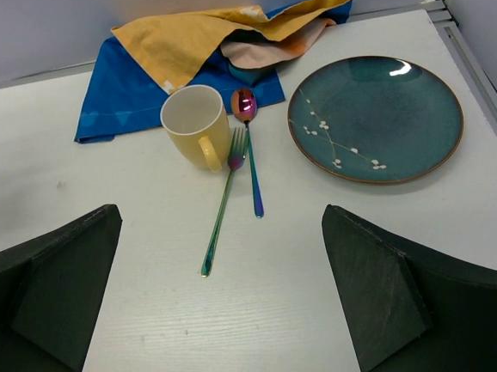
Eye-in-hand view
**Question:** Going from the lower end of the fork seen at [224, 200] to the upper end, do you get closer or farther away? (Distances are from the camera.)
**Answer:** farther away

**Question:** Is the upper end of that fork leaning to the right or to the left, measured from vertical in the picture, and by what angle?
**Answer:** 15° right

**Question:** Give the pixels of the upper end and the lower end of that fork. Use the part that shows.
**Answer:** [244, 127] and [203, 276]

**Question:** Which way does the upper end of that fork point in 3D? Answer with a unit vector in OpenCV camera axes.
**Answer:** [0.22, -0.90, 0.38]

